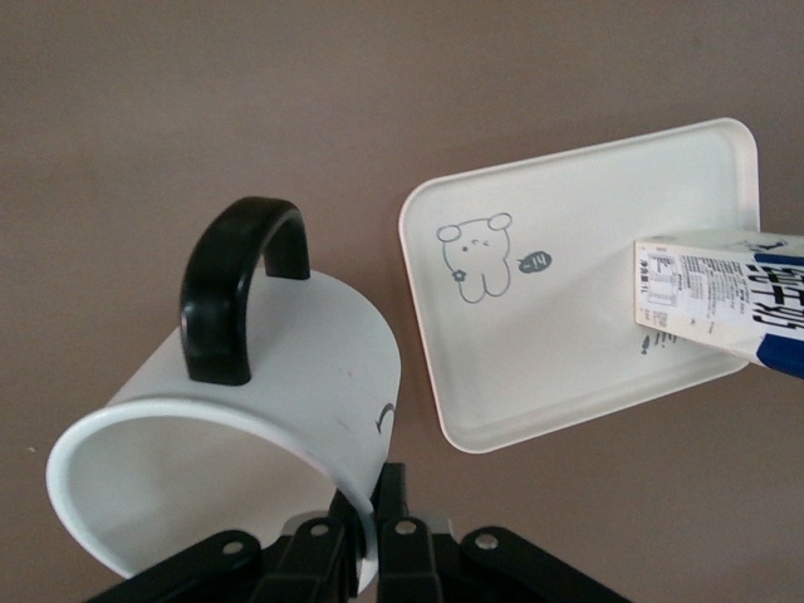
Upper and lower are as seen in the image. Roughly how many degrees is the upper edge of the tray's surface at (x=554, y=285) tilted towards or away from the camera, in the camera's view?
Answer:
towards the camera by 10 degrees
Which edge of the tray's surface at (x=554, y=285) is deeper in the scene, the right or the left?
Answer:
the right edge
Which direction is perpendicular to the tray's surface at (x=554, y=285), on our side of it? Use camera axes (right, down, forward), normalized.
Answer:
(0.21, 0.17, -0.96)
